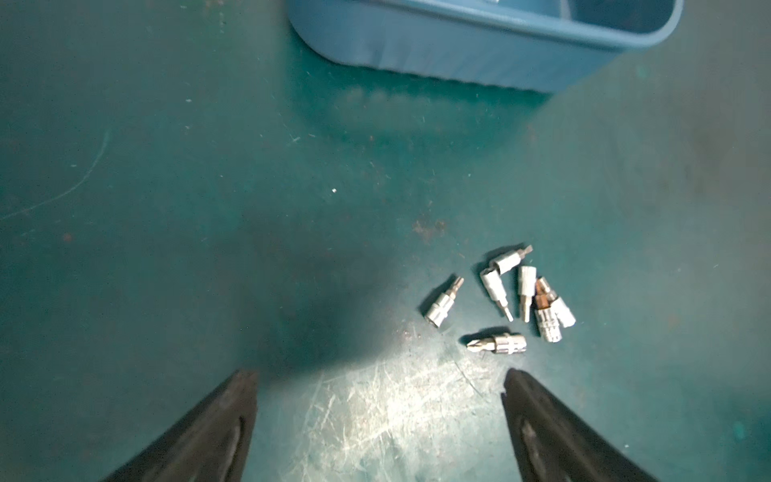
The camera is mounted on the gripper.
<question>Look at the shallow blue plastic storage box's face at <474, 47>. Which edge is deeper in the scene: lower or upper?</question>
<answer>lower</answer>
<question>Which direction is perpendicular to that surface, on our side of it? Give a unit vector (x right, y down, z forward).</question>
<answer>[0.00, 1.00, 0.04]</answer>
